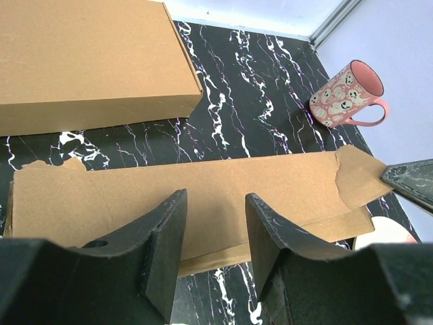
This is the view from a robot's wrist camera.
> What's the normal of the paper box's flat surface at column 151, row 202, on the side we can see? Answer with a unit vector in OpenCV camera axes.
[0.36, -0.48, -0.80]
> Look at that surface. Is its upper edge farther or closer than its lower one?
Farther
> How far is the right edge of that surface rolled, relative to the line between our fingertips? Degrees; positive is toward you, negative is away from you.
-20
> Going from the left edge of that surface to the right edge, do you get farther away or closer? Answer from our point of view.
Farther away
